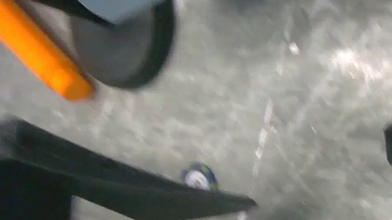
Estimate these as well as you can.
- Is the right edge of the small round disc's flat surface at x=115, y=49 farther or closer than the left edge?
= closer
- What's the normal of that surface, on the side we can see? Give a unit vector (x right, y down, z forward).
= (-0.73, -0.03, -0.68)
